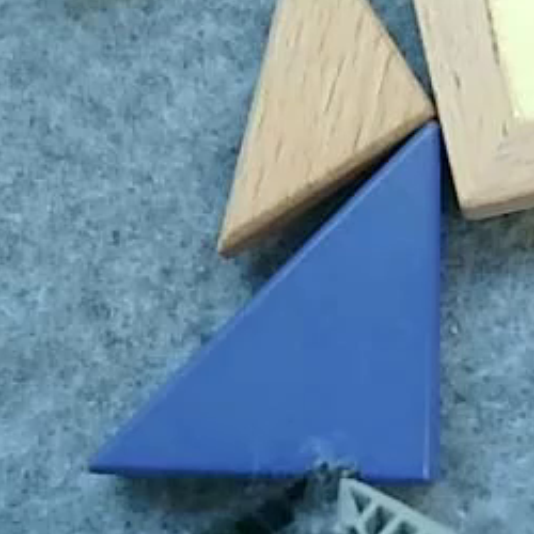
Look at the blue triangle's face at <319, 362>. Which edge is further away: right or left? The left edge.
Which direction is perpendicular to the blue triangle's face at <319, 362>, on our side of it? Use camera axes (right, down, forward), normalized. x=-0.22, y=-0.16, z=-0.96
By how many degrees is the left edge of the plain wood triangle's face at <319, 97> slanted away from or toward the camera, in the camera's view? 12 deg away from the camera.
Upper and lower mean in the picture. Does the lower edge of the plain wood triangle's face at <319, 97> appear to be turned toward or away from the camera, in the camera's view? Toward the camera.
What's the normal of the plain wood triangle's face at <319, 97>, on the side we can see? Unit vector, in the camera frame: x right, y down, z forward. x=-0.25, y=-0.15, z=-0.96
